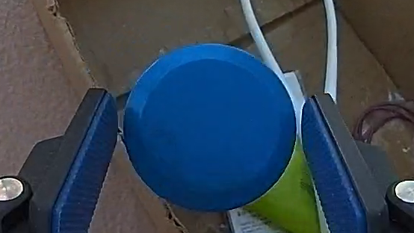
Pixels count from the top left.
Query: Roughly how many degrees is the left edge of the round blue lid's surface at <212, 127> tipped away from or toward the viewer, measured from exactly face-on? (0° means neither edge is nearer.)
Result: Toward the viewer by 5 degrees
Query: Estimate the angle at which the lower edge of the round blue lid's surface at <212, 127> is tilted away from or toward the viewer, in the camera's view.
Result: Toward the viewer by 8 degrees
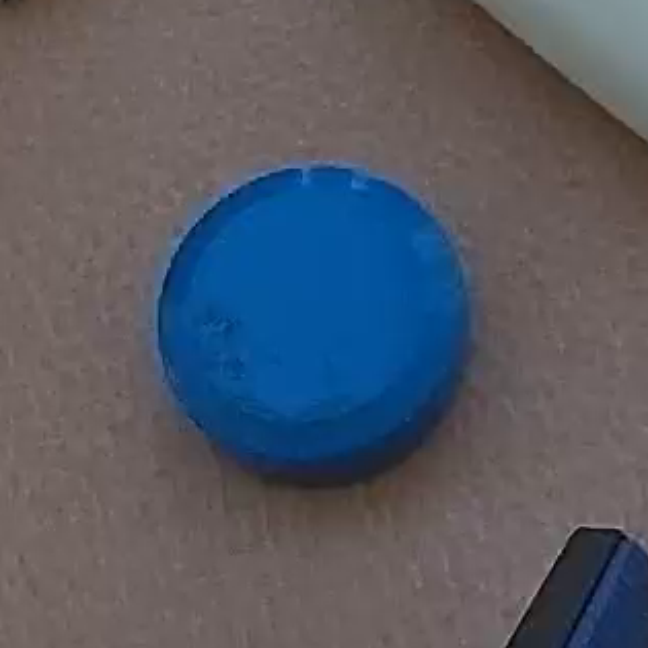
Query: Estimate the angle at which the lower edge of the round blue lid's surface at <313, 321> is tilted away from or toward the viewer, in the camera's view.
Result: Toward the viewer by 24 degrees
